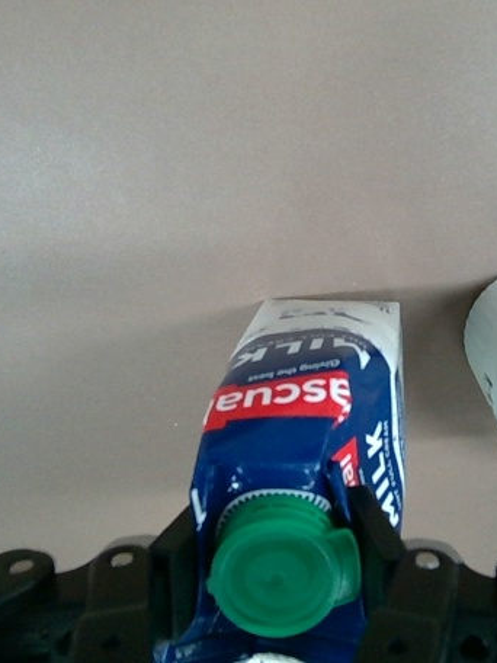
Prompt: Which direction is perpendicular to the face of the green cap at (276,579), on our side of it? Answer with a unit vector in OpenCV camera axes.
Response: [-0.17, 0.07, -0.98]

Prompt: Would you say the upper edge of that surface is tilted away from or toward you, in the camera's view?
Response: Toward

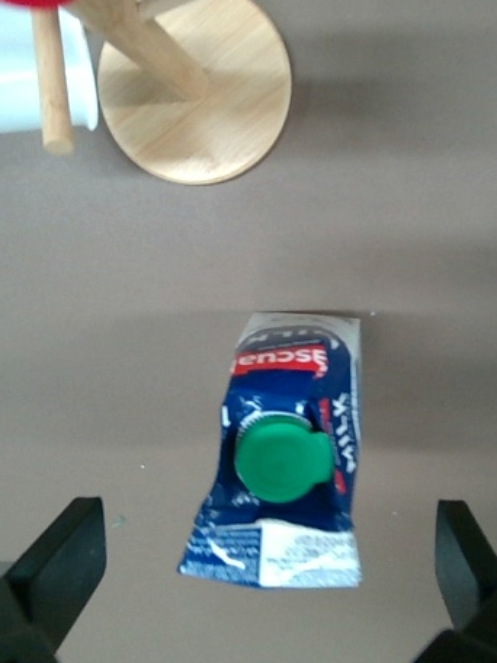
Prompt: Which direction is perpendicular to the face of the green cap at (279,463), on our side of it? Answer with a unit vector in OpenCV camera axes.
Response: [0.00, 0.11, -0.99]

